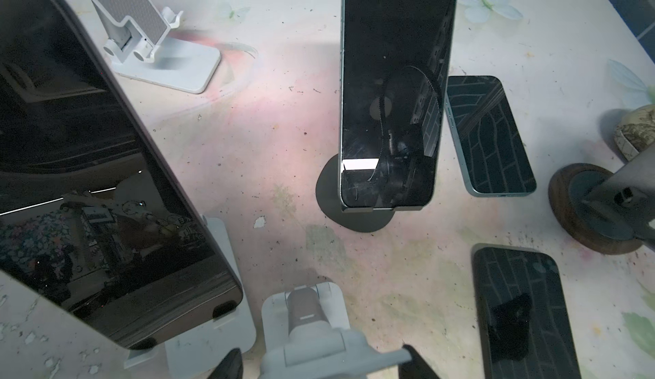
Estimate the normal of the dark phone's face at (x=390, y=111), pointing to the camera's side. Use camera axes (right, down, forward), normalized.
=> x=0.13, y=0.12, z=-0.98
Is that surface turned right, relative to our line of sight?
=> Yes
